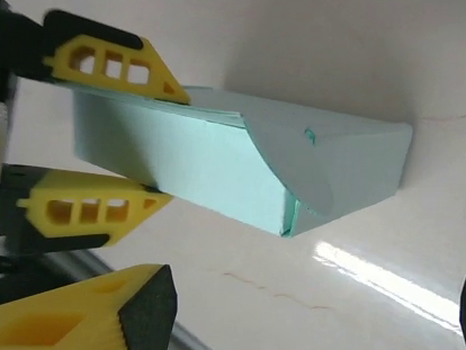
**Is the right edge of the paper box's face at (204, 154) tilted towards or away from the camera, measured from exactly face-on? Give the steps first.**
Normal (right, down, forward): (-0.68, 0.21, -0.70)
Result: towards

